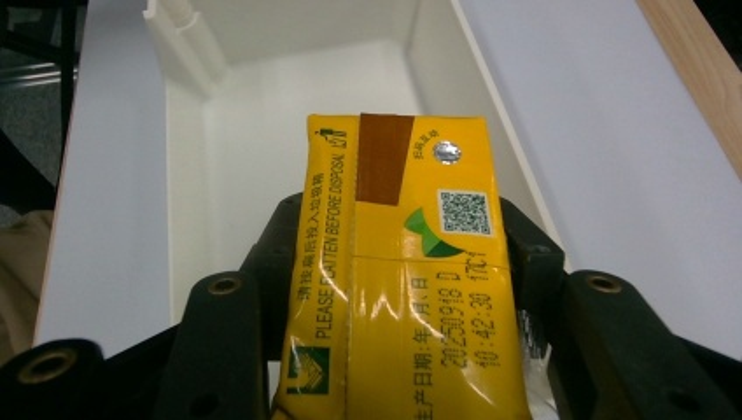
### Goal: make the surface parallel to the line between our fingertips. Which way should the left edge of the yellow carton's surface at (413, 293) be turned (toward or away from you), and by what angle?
0°.

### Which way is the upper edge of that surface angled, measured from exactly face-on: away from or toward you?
Away from me.

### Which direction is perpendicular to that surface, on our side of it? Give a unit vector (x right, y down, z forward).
x=0.01, y=-0.43, z=-0.90

